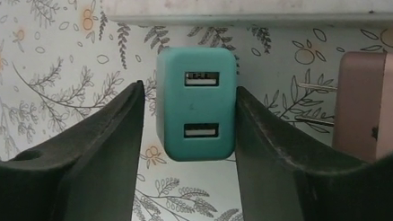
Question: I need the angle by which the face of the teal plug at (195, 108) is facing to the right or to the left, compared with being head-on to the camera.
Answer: 7 degrees right.

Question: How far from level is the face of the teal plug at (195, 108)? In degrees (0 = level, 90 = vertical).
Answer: 41 degrees.

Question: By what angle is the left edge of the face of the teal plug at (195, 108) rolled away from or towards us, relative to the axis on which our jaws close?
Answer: 6 degrees towards.

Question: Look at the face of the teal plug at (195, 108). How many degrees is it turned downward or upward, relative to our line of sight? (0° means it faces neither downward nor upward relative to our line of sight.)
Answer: 12 degrees down.

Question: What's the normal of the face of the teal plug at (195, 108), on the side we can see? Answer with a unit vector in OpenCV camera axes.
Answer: x=0.12, y=0.21, z=-0.97

